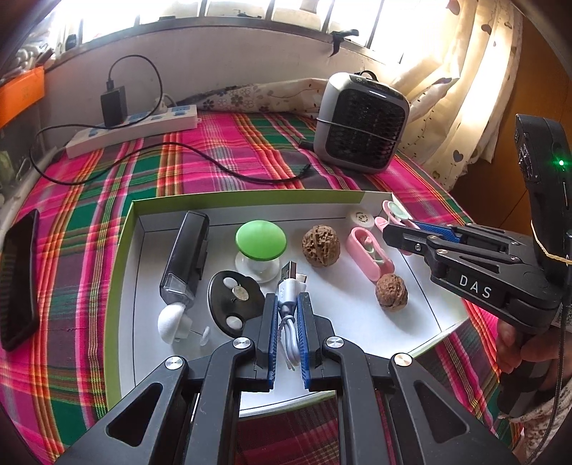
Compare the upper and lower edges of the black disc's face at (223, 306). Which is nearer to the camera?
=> lower
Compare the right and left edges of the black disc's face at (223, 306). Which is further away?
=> right
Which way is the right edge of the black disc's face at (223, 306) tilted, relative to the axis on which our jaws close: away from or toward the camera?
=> away
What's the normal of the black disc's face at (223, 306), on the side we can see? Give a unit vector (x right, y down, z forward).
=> x=0.59, y=-0.63, z=-0.51
